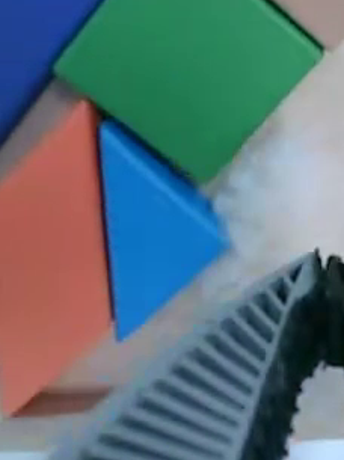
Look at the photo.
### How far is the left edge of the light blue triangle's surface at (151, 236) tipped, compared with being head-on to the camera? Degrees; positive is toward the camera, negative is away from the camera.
-19

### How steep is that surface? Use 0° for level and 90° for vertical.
3 degrees

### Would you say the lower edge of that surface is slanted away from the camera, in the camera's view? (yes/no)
Yes

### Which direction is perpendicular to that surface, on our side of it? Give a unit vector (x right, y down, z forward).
[-0.27, 0.49, -0.83]

